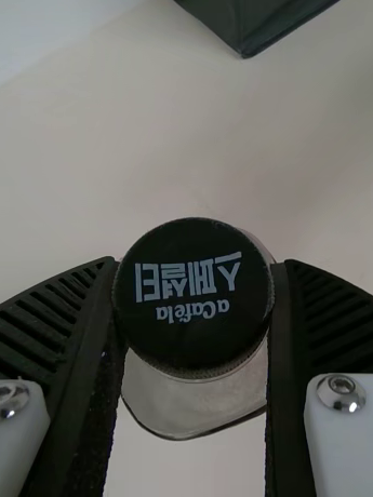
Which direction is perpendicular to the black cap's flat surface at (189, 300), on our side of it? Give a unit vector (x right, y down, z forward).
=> (-0.10, -0.39, -0.92)
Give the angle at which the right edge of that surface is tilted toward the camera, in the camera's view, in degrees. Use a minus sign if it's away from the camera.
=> 6
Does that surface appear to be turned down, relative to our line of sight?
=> No
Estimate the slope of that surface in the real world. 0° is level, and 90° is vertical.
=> 2 degrees
